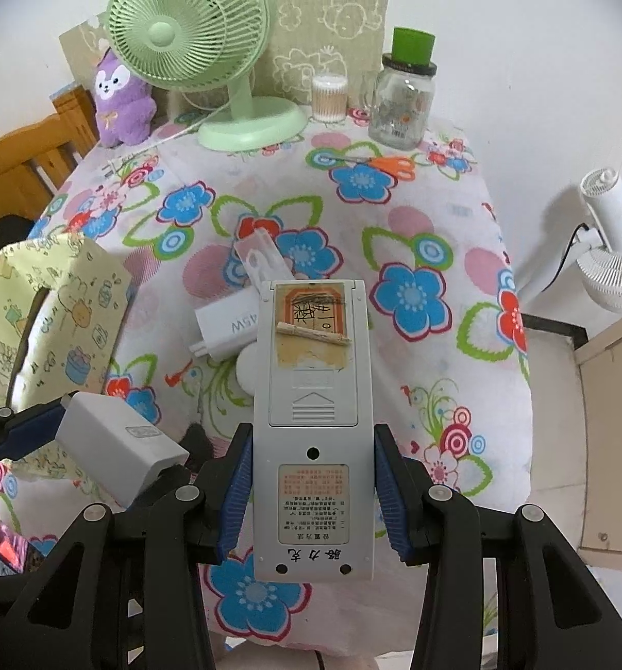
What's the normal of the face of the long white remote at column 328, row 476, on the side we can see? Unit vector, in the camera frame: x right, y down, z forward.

[-0.05, -0.34, -0.94]

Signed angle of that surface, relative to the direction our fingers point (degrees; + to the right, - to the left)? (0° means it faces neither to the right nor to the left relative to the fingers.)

-3

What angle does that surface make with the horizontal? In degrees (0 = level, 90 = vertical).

5°

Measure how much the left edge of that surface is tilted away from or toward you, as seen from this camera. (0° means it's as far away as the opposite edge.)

0°

